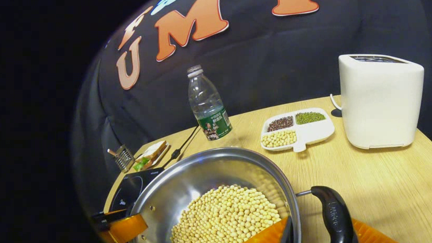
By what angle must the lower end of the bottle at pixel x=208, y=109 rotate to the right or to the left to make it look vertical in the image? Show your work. Ends: lower x=229, y=151; upper x=193, y=66
Result: Turn it to the left by 23°.
